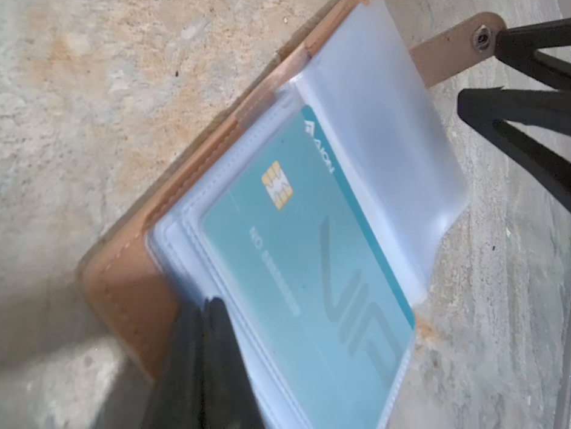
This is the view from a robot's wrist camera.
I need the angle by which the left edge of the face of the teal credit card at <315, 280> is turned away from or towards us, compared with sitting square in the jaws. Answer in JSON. {"direction": "towards", "degrees": 35}
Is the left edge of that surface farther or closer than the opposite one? Closer
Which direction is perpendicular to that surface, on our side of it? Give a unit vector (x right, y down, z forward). [0.74, 0.02, -0.67]
